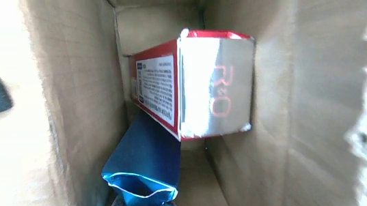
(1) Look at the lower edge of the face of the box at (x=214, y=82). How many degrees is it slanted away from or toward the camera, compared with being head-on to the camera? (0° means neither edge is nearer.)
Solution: 4 degrees away.
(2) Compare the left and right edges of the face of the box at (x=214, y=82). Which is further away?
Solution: Right.
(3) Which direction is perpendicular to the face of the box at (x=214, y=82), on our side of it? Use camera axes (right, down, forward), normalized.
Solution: x=0.33, y=0.12, z=-0.94
